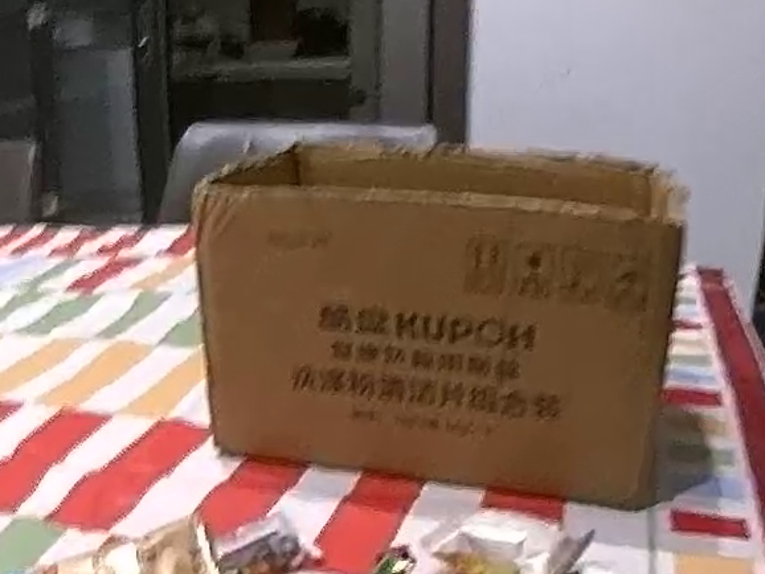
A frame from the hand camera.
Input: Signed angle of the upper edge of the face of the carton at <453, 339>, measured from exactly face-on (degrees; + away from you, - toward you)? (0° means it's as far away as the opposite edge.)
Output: -24
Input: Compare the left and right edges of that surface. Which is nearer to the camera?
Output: the right edge
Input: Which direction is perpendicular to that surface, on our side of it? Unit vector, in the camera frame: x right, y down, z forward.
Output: x=-0.27, y=0.34, z=-0.90
